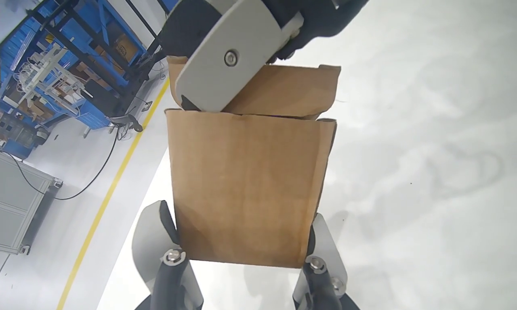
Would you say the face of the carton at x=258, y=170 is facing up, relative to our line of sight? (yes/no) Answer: No
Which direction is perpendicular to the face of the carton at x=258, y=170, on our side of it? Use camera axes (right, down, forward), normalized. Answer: x=0.01, y=0.10, z=-0.99
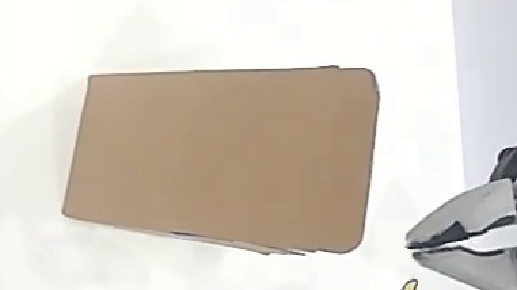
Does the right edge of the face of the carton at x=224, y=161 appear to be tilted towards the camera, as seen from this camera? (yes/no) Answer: Yes
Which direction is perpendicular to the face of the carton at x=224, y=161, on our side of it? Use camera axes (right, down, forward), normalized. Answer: x=-0.56, y=-0.21, z=-0.80
